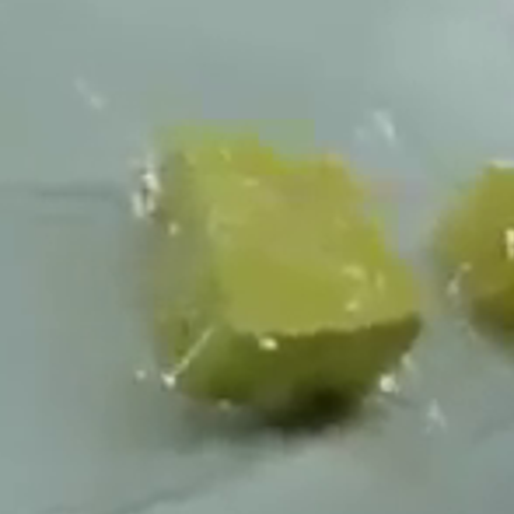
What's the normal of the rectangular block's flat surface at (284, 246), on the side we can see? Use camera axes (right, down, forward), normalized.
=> (0.44, -0.62, -0.65)
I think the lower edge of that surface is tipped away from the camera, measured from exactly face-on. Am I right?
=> No.
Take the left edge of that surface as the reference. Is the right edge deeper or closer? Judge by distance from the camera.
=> Deeper.
